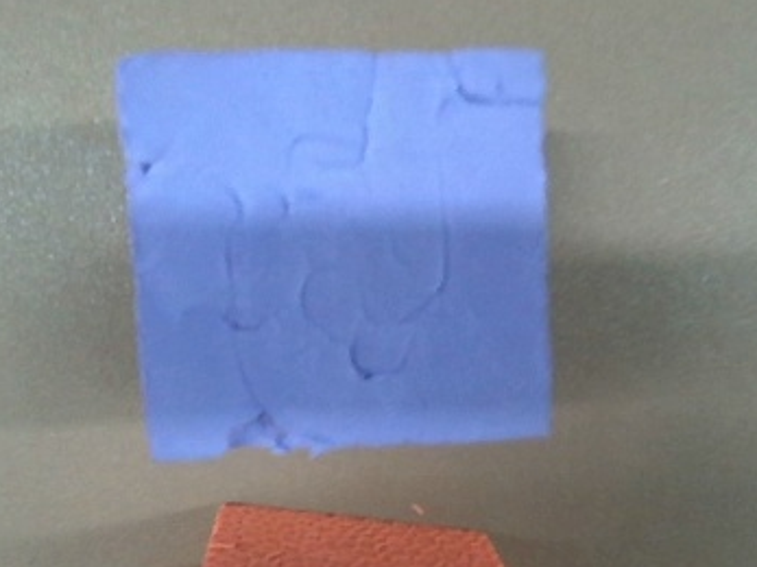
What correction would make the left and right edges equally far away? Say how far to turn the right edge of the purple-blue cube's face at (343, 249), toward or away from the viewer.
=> turn it toward the viewer by 2°
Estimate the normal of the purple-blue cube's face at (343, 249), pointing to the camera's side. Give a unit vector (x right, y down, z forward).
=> x=0.08, y=0.02, z=-1.00
